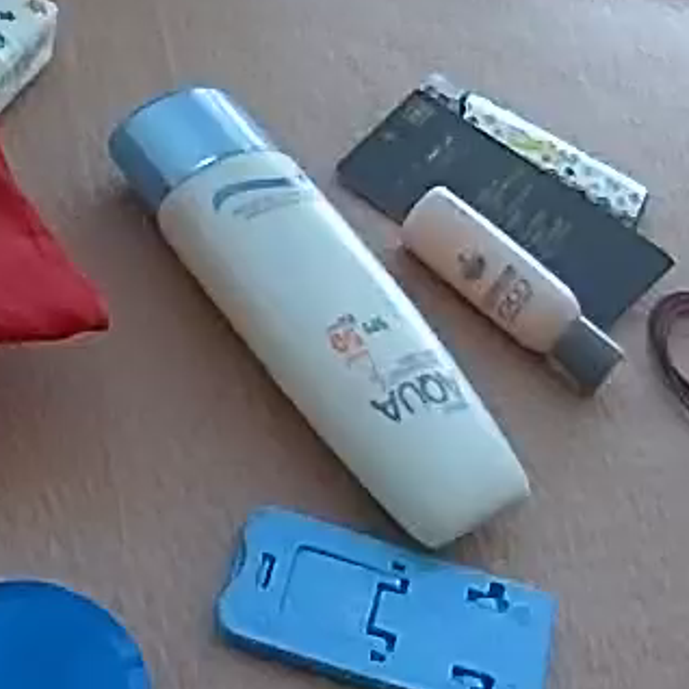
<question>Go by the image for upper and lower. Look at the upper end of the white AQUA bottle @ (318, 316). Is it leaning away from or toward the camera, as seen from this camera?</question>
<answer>away from the camera</answer>
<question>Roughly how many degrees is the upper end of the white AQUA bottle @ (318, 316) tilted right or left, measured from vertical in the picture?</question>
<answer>left by 38°</answer>
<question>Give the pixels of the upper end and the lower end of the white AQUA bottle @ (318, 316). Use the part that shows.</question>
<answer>(144, 102) and (485, 535)</answer>
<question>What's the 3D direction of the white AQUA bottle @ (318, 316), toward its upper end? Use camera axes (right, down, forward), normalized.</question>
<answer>[-0.58, -0.73, 0.35]</answer>
